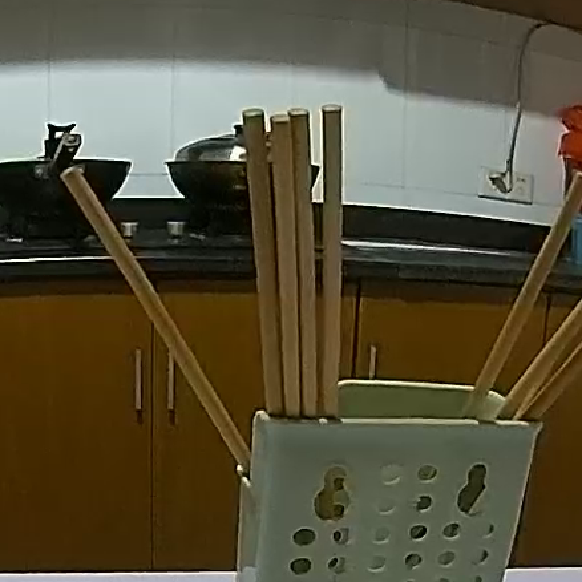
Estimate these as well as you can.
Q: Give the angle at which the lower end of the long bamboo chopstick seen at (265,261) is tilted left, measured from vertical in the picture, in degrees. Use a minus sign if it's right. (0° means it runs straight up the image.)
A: -4
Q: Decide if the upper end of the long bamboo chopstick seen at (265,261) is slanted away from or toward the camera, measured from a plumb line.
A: Toward
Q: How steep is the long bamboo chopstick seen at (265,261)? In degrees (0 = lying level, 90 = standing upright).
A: 67 degrees
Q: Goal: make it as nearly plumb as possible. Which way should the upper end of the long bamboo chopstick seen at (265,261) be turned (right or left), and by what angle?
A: Turn it right by 6 degrees
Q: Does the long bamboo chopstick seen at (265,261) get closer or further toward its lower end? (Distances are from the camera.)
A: Further
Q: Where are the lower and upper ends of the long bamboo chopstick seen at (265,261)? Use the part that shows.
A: (274,415) and (254,109)
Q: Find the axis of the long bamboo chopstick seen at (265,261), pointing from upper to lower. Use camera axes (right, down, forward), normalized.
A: (0.03, 0.88, 0.47)
